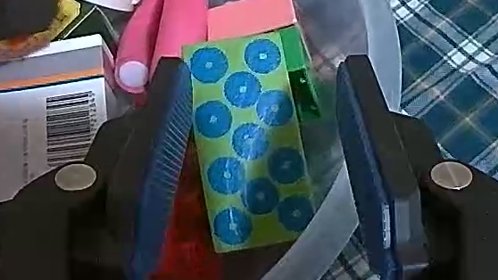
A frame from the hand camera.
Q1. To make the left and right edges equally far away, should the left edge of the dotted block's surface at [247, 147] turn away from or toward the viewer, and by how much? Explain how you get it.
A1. Normal (right, down, forward): (0.04, -0.08, -1.00)
Result: Turn it away from the viewer by 2 deg.

